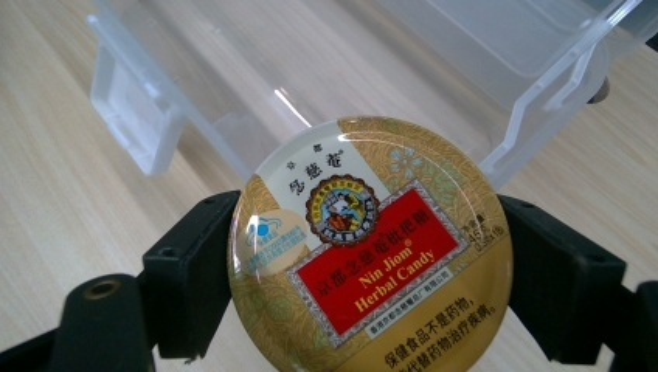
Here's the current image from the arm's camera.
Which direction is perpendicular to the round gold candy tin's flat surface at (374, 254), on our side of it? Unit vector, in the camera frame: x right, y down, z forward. [0.00, -0.23, -0.97]
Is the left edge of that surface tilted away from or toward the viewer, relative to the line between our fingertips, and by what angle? away by 1°
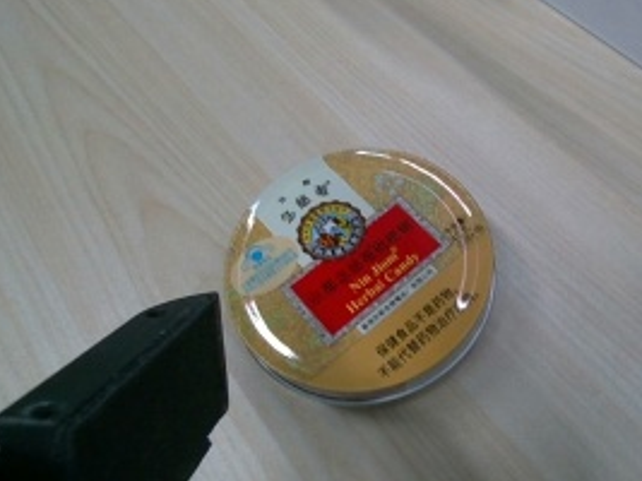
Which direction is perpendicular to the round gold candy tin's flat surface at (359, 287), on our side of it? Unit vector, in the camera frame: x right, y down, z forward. [-0.21, -0.48, -0.85]
